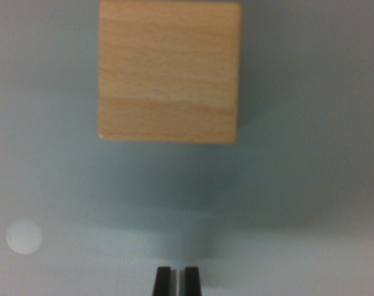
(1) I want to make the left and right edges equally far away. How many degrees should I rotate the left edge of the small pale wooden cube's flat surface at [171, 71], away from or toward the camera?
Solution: Turn it 3° toward the camera.
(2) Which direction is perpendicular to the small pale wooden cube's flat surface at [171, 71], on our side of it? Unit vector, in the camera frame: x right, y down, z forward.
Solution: [-0.01, 0.05, -1.00]
